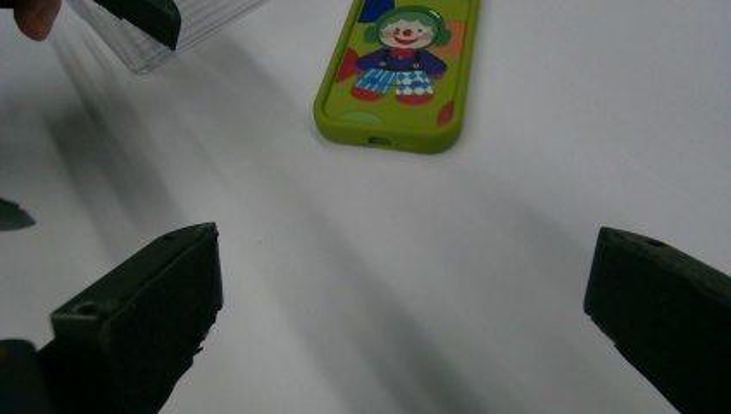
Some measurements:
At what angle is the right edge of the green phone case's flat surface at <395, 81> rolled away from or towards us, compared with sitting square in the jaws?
Towards by 8°.
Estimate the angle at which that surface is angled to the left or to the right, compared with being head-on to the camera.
Left by 6°.
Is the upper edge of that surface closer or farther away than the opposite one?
Farther away.
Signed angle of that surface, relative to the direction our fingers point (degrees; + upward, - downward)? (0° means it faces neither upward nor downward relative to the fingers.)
45
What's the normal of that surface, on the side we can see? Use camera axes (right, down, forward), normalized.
x=-0.13, y=-0.46, z=-0.88
